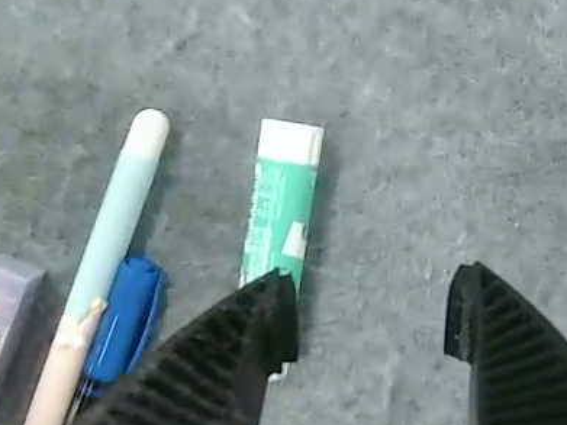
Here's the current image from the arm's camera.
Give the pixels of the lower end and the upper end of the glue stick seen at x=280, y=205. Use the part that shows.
x=265, y=290 and x=295, y=121
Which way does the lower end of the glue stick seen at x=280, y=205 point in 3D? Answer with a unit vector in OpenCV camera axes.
x=-0.17, y=0.98, z=0.12
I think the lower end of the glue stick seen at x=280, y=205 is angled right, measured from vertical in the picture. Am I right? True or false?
False.
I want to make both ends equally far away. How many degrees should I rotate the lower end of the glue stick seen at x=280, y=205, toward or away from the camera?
Turn it toward the camera by 7 deg.
